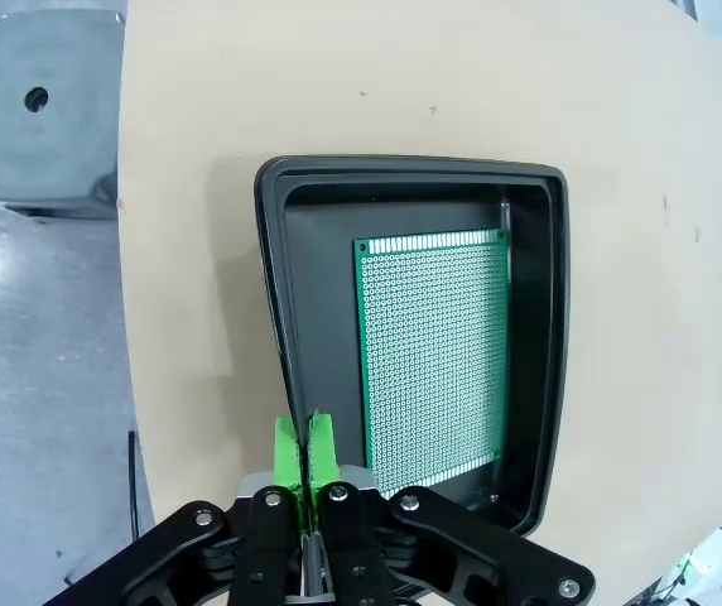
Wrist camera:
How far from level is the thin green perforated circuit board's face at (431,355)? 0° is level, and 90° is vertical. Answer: 4 degrees.
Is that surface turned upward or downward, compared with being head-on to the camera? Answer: Downward.
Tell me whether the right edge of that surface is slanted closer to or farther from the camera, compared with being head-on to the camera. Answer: Farther from the camera.
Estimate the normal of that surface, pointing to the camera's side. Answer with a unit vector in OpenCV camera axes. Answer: x=0.42, y=0.15, z=-0.89
